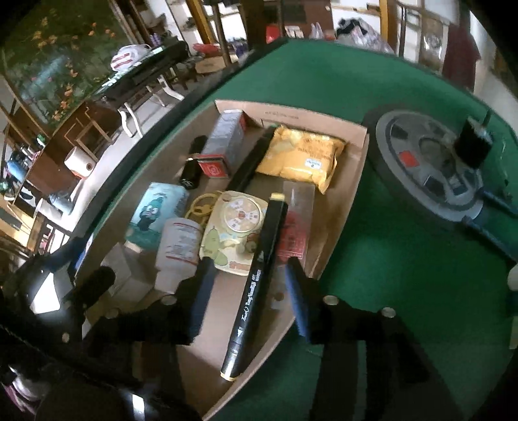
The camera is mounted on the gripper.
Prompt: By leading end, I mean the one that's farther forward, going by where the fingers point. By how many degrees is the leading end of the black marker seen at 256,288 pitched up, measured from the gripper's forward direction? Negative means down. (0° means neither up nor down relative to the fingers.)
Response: 59

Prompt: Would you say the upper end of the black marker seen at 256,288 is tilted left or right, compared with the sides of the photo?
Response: right

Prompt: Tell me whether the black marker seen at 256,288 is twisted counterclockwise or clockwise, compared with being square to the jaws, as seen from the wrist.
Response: clockwise

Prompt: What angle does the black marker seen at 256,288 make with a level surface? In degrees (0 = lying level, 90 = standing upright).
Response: 8 degrees

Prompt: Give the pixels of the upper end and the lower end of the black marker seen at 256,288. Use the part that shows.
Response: 279,193 and 229,381

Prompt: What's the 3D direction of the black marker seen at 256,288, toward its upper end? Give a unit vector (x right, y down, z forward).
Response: [0.24, -0.93, 0.29]

